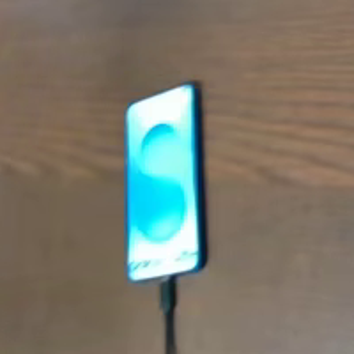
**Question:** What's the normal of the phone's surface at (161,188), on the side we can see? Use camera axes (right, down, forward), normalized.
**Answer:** (-0.66, -0.23, -0.72)

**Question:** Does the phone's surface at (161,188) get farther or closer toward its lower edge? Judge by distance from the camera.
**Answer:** closer

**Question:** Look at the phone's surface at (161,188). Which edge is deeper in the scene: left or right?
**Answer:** left

